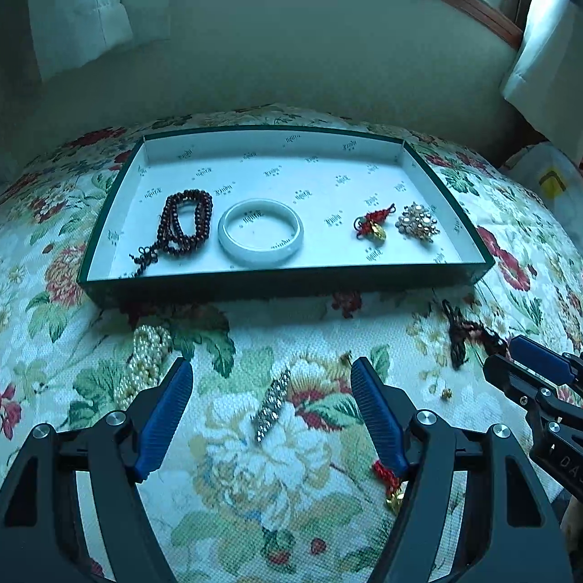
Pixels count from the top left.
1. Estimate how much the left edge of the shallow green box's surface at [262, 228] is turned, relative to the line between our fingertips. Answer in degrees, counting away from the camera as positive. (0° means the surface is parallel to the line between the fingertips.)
-3
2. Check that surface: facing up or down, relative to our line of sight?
up
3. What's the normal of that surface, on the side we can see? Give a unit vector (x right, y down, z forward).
x=0.13, y=-0.54, z=-0.83
